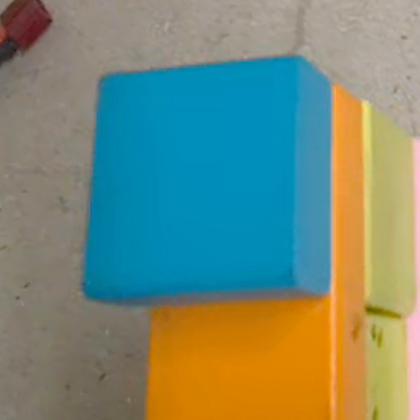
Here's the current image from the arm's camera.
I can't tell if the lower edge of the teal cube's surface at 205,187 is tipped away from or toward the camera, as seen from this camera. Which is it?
Toward
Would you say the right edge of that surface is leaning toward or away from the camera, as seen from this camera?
Toward
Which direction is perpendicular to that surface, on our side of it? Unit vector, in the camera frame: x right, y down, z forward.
x=-0.38, y=-0.14, z=-0.91
